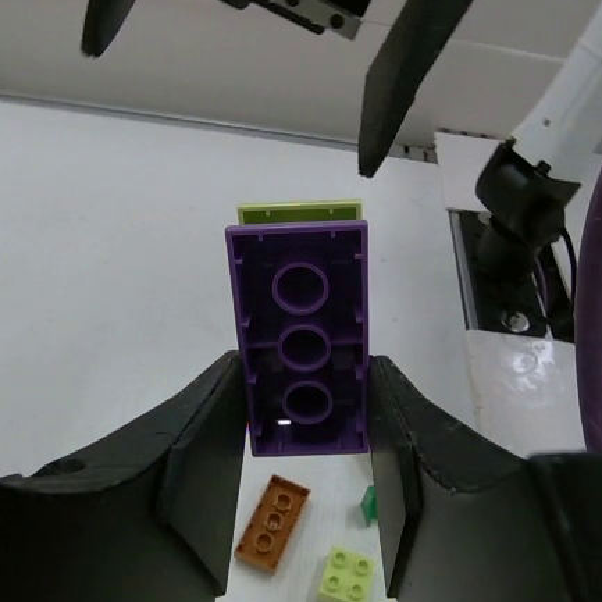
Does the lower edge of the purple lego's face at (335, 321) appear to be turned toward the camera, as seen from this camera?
No

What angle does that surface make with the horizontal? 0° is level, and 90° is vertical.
67 degrees

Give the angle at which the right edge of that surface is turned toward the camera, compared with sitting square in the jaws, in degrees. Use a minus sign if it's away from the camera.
2

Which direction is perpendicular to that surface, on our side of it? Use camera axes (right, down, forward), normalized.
[-0.07, 0.39, -0.92]

